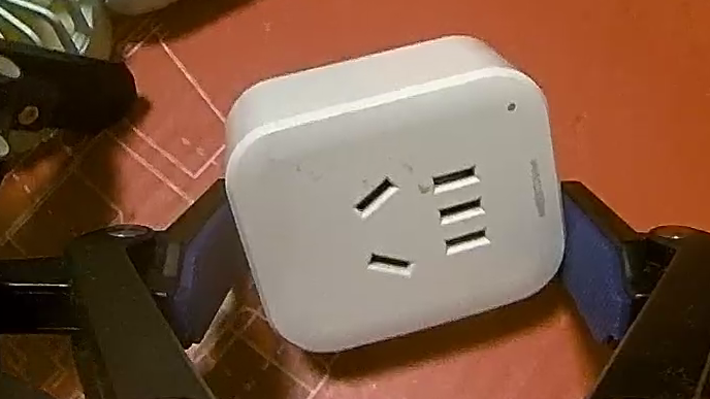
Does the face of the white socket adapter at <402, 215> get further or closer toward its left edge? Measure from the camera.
Closer

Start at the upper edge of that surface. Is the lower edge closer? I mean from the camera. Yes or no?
No

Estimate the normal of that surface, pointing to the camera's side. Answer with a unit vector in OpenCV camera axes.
(0.13, 0.31, -0.94)

